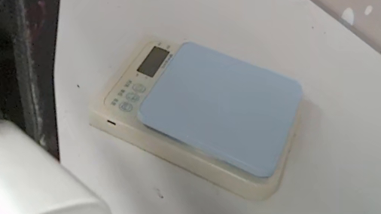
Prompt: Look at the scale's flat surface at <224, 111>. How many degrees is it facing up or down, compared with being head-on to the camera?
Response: up by 46 degrees

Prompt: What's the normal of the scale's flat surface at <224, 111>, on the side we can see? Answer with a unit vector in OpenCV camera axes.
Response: [0.15, -0.71, -0.69]

